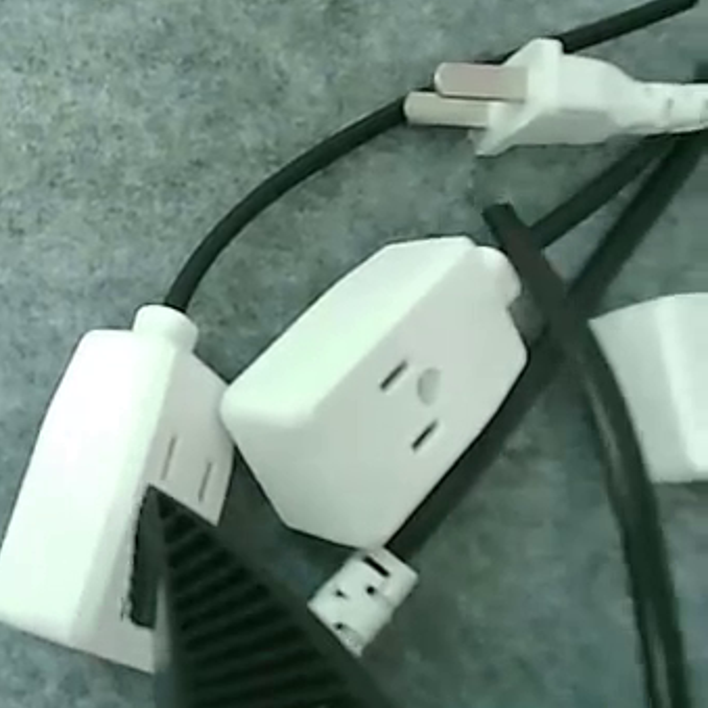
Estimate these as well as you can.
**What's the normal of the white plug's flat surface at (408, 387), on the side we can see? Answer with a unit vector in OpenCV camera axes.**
x=0.69, y=0.04, z=-0.72

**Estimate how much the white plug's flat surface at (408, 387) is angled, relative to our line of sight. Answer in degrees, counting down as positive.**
6

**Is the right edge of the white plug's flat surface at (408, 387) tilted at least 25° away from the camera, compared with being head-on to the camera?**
yes

